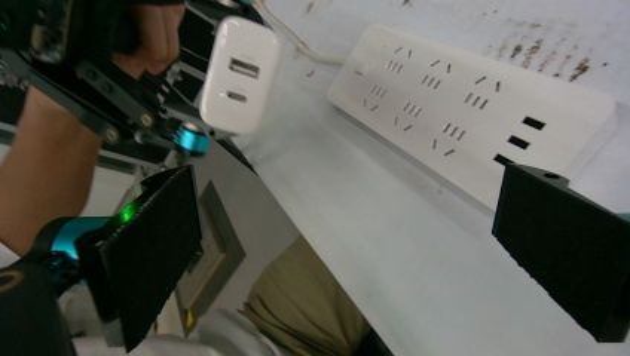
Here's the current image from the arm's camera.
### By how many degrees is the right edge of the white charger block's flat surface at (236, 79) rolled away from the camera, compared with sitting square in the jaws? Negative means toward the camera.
9

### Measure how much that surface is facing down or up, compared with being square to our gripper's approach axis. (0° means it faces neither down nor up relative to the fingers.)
Down by 2 deg.

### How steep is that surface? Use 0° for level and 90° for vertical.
63 deg.

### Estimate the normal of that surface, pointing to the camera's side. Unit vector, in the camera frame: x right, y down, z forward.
[0.17, 0.33, -0.93]

